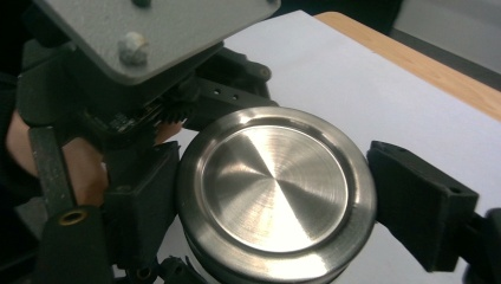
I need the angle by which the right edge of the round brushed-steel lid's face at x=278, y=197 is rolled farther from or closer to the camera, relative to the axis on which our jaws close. 1 degree farther from the camera
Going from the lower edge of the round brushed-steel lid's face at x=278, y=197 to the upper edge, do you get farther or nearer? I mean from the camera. farther
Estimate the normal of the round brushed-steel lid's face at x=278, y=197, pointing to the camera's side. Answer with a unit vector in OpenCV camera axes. [0.04, -0.55, -0.84]
